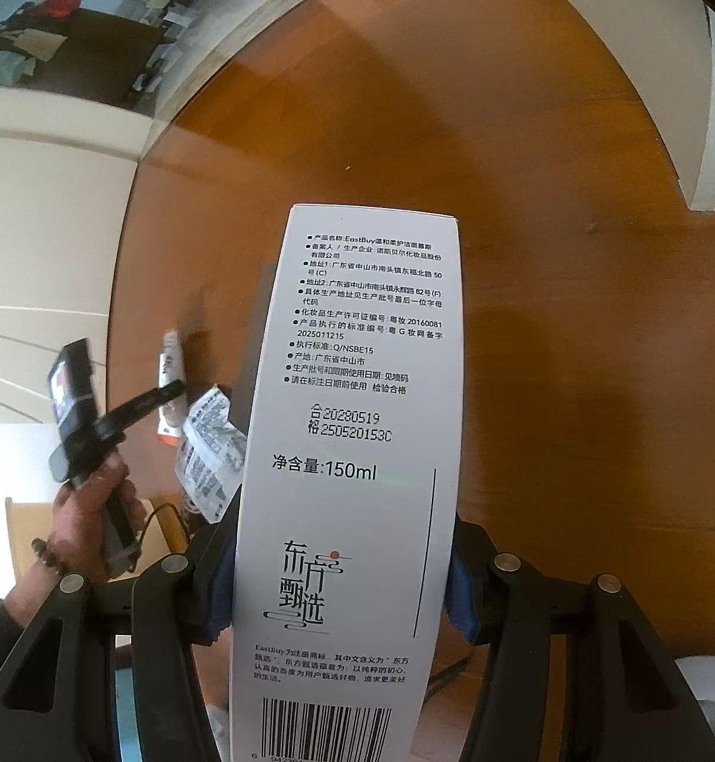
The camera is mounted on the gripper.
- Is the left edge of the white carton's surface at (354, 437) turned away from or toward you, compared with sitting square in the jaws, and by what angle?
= 4 degrees away
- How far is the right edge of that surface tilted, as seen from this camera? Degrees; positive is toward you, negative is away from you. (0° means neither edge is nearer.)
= 2
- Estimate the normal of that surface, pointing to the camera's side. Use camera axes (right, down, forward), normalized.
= (-0.02, -0.27, -0.96)
